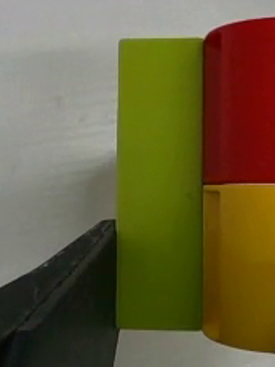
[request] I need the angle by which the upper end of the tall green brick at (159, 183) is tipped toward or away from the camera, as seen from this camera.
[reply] away by 5°
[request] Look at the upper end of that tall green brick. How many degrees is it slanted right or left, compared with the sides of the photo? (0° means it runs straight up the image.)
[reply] 0°
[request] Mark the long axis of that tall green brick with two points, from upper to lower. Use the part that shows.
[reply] (160, 37) and (159, 330)
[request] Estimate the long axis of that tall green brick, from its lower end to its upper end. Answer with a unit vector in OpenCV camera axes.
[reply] x=0.00, y=-1.00, z=0.08
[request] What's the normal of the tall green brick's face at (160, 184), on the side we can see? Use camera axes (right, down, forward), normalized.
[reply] x=-0.26, y=-0.08, z=-0.96
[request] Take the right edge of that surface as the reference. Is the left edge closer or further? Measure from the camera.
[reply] further
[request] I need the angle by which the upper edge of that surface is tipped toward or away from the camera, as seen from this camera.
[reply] away by 4°
